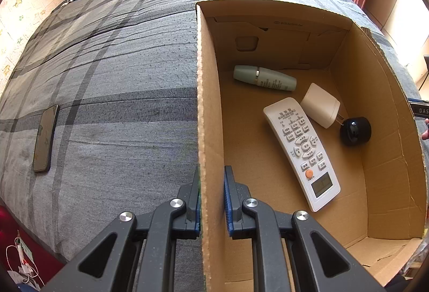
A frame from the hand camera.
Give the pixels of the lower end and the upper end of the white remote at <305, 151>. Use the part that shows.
<326, 206> and <278, 99>
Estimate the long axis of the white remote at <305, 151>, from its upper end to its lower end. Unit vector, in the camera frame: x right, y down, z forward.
x=0.38, y=0.90, z=-0.20
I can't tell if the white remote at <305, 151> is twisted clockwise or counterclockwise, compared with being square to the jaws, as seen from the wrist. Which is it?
CCW
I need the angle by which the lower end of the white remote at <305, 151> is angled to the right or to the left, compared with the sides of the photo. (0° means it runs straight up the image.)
24° right
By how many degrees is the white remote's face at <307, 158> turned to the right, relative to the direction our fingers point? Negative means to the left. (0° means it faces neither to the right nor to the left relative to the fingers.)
-3
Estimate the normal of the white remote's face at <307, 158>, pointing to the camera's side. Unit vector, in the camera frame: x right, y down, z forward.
x=-0.01, y=-0.21, z=-0.98
